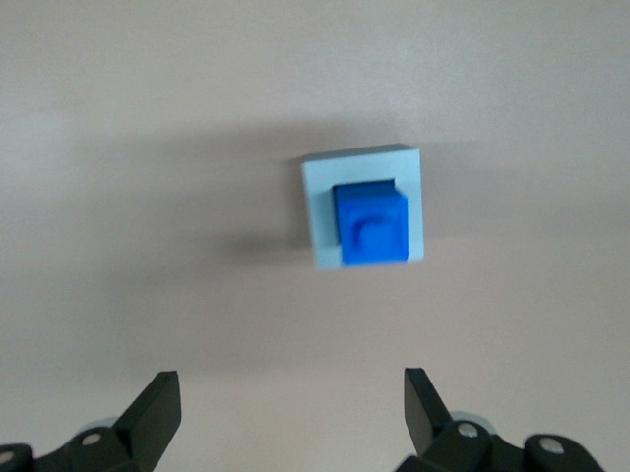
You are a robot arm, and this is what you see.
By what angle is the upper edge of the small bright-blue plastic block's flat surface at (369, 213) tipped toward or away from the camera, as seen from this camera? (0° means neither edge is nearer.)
13 deg toward the camera
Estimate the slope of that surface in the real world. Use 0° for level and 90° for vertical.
2 deg
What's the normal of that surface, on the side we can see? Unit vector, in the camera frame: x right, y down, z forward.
(-0.07, 0.27, -0.96)
